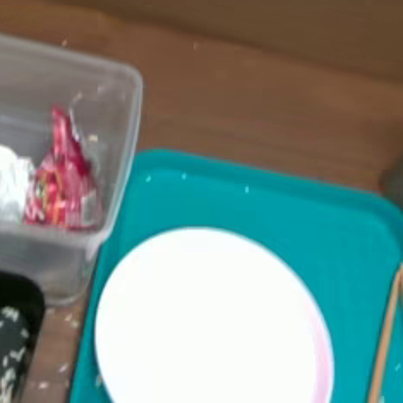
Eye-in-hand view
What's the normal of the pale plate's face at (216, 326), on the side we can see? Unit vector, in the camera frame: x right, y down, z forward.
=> [0.24, -0.55, -0.80]
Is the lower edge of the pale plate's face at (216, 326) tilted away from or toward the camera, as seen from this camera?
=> toward
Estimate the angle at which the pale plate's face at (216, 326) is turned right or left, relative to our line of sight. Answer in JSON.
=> {"direction": "right", "degrees": 16}
